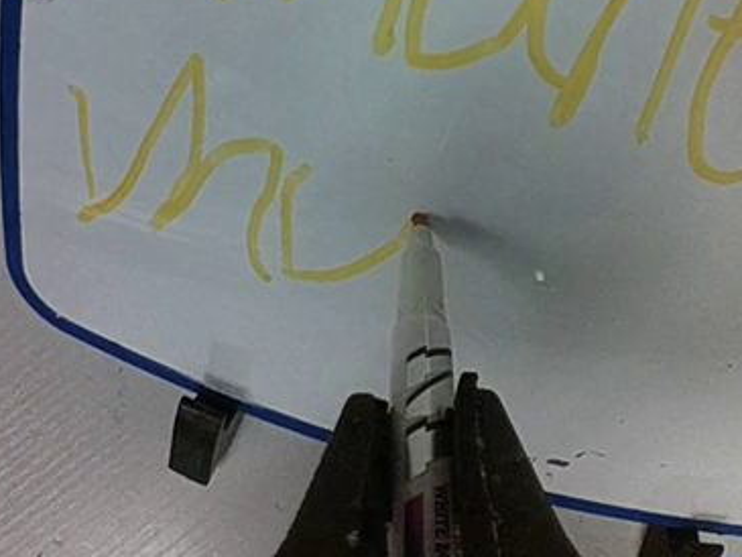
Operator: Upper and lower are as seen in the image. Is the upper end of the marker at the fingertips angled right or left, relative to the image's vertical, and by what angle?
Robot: 0°
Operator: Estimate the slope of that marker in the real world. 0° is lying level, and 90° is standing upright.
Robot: 38°
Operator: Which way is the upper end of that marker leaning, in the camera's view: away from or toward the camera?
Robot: away from the camera
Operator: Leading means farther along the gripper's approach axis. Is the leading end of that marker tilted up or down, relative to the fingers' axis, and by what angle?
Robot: 7° down
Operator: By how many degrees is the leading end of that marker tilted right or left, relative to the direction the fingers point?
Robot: 0°
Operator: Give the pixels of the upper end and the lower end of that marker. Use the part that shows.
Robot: (422, 214) and (422, 556)
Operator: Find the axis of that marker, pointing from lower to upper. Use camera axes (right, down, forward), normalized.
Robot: [0.06, -0.59, 0.81]
